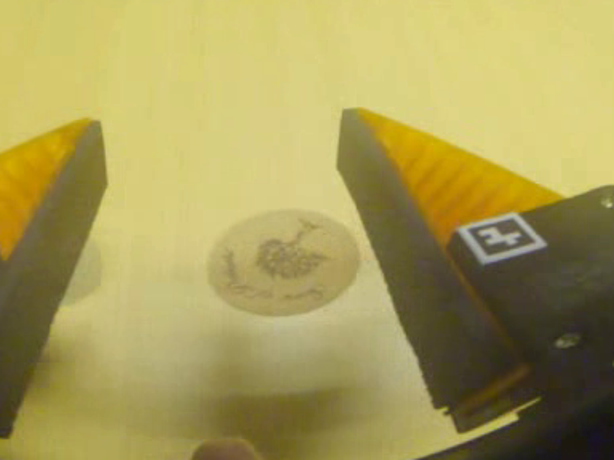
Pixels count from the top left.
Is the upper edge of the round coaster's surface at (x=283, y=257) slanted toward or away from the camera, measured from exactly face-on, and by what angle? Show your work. Normal (right, down, forward): x=-0.01, y=-0.34, z=-0.94
Result: Away by 17°
